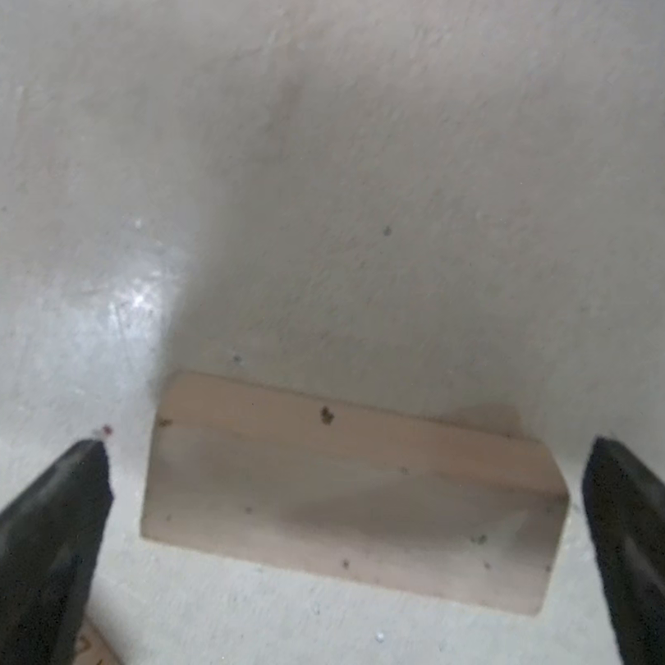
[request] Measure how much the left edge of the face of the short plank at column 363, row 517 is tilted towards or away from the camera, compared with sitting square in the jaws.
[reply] 0 degrees
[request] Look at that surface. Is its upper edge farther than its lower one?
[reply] no
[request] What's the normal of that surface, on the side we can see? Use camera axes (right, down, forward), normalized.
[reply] (-0.02, 0.43, -0.90)
